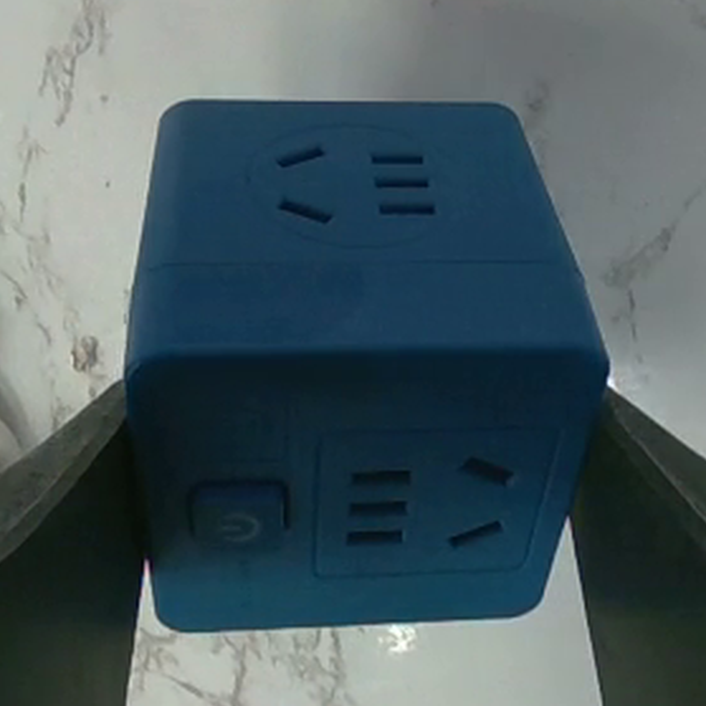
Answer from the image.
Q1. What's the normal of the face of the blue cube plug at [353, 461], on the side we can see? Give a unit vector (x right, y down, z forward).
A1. (0.10, 0.64, -0.76)

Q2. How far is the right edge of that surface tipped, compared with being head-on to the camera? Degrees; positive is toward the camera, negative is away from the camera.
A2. -9

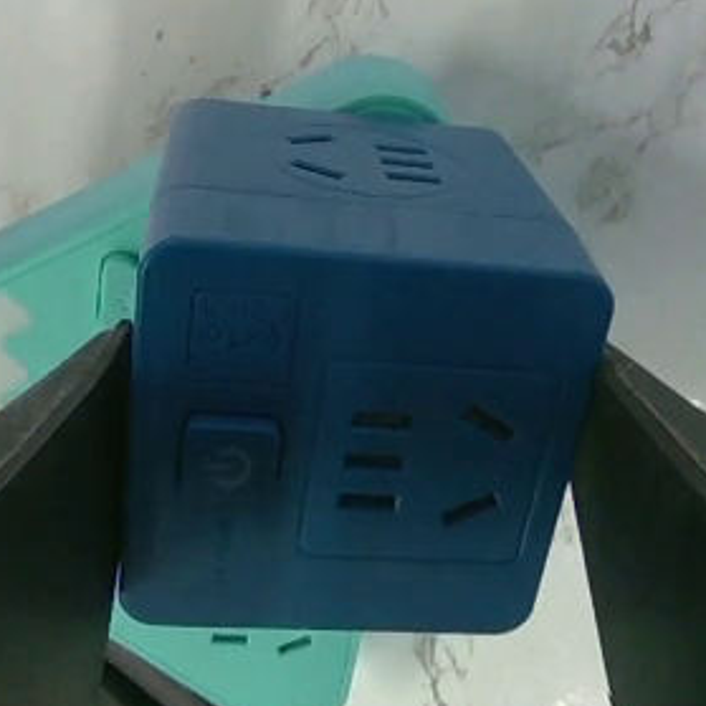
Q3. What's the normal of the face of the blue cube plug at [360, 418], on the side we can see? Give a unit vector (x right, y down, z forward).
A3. (0.10, 0.48, -0.87)

